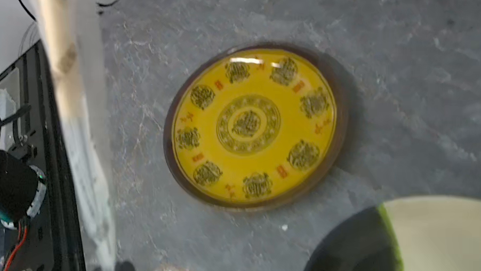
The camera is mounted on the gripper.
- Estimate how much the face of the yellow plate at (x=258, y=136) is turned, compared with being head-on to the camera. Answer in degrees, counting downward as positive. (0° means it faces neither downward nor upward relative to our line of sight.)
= -29
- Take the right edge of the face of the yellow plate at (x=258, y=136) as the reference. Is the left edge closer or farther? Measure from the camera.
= farther
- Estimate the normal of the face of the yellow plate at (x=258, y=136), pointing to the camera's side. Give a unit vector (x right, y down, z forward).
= [-0.34, -0.47, -0.81]
